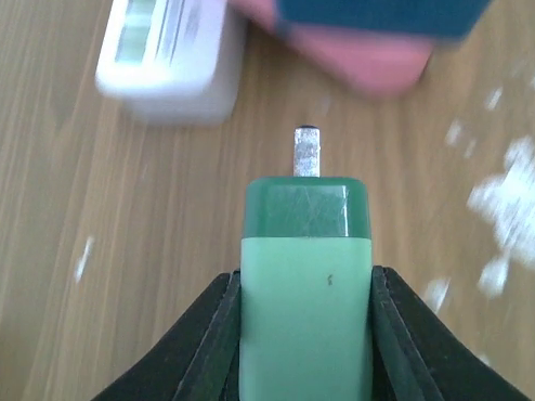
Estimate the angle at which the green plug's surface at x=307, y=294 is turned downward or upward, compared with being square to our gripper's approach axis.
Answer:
43° up
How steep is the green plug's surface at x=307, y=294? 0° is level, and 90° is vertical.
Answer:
22°
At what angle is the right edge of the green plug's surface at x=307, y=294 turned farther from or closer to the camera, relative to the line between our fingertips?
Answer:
1° closer
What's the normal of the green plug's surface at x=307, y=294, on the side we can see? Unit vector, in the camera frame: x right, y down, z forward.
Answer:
(-0.11, -0.17, -0.98)
